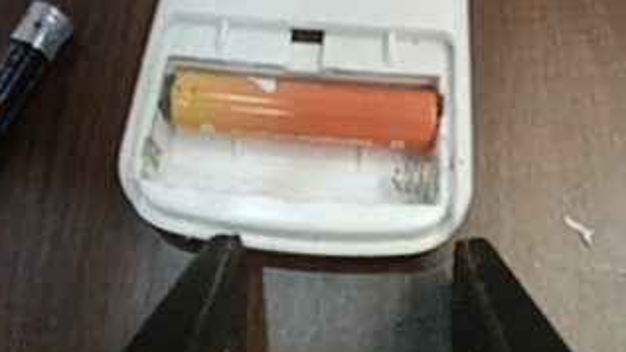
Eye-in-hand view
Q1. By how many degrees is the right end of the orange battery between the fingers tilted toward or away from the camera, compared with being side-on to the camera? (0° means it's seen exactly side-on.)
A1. 6 deg toward the camera

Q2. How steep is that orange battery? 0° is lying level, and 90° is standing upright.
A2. 0 deg

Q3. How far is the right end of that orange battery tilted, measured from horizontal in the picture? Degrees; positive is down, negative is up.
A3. 6

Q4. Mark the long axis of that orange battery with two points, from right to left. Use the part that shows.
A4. (438,122) and (168,95)

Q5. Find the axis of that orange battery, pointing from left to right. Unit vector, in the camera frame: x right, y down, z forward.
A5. x=0.99, y=0.10, z=-0.07

